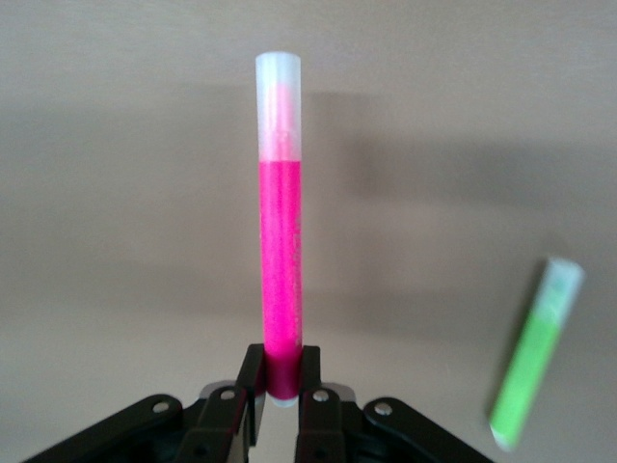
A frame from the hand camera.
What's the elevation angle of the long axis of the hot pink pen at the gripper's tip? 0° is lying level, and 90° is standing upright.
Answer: 11 degrees
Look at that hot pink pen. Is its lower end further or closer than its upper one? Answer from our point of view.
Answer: further
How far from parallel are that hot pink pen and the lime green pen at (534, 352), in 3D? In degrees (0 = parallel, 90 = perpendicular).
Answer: 13 degrees
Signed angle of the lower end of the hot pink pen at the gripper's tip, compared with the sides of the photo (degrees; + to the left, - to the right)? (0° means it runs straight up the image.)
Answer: -1
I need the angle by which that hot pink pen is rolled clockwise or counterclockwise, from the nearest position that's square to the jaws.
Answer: 0 degrees
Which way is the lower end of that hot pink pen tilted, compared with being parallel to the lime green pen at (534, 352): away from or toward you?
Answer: toward
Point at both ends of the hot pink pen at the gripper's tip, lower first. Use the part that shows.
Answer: (285, 405) and (277, 52)
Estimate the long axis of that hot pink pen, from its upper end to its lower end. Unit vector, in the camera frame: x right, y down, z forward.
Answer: [0.01, 0.99, 0.17]
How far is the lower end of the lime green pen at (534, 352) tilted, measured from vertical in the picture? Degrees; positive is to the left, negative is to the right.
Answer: 21
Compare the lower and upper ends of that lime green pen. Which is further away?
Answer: lower
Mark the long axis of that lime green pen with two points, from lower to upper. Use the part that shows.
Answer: (498, 446) and (568, 260)
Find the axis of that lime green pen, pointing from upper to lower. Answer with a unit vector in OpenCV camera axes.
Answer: [-0.09, 0.93, 0.35]
